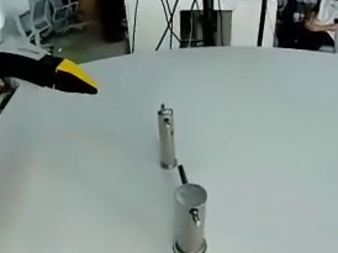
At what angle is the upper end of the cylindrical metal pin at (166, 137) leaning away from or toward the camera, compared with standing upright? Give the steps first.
Ends: upper (165, 105); lower (168, 168)
Axis, lower to upper (right, down, forward): [-0.03, -0.83, -0.56]
Up: [-0.05, -0.83, -0.56]
Result: 0°
